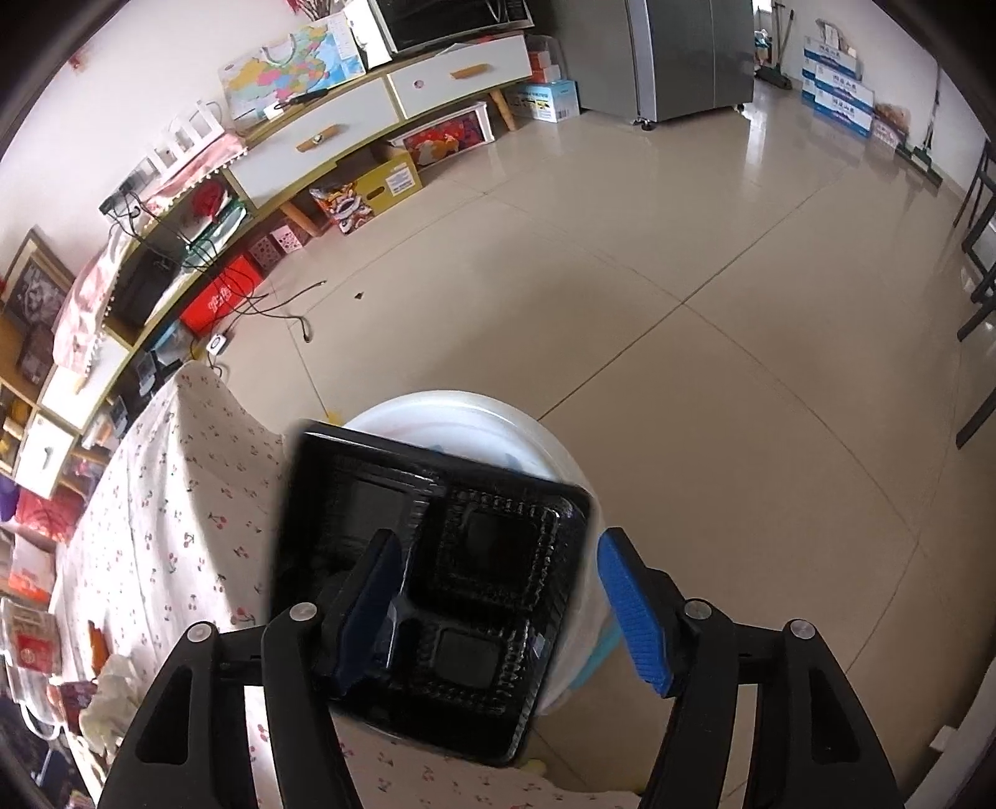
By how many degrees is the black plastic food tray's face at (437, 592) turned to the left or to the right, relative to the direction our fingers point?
3 deg to the right

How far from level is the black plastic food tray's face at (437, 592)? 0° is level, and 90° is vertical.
25 deg

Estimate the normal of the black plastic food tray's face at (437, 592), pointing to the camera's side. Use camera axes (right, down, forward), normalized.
x=0.04, y=-0.17, z=-0.98

